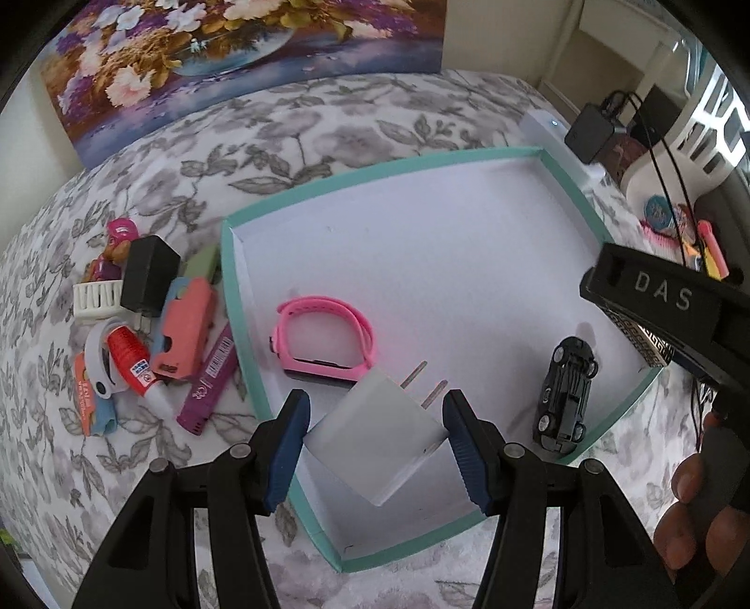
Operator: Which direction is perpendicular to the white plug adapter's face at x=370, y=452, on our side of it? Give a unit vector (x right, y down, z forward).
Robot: [-0.10, -0.12, -0.99]
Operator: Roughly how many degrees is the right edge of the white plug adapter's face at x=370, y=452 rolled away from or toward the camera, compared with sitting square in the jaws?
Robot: 7° toward the camera
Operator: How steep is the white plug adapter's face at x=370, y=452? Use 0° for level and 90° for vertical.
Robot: 15°
